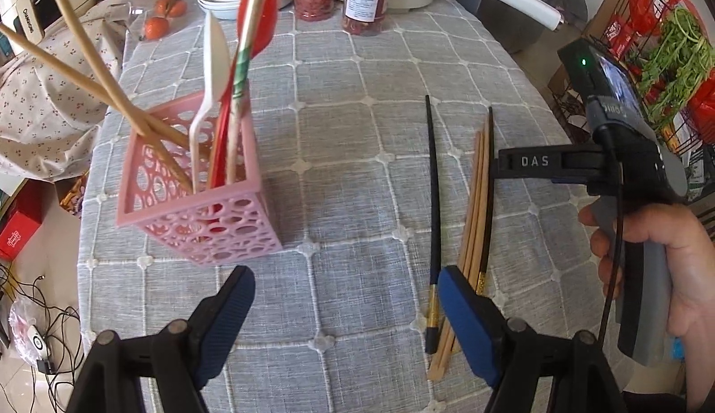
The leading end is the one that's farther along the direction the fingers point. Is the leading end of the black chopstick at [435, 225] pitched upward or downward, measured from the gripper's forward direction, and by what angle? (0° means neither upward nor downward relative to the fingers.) 48° up
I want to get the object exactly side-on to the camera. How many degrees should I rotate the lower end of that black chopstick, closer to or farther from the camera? turn it 28° farther from the camera
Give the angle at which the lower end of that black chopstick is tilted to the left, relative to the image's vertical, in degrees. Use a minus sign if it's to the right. 0
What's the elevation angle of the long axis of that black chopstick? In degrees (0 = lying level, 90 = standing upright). 1°
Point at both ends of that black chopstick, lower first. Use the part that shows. [429, 354] and [427, 95]
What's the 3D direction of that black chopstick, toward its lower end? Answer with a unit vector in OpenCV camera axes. x=-0.10, y=0.90, z=-0.42
